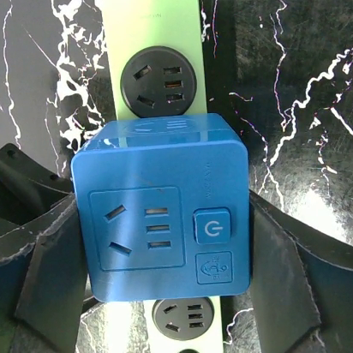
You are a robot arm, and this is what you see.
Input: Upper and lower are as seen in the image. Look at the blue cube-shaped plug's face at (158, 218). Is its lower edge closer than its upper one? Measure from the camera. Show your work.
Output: Normal (right, down, forward): (-0.03, 0.30, -0.95)
Result: No.
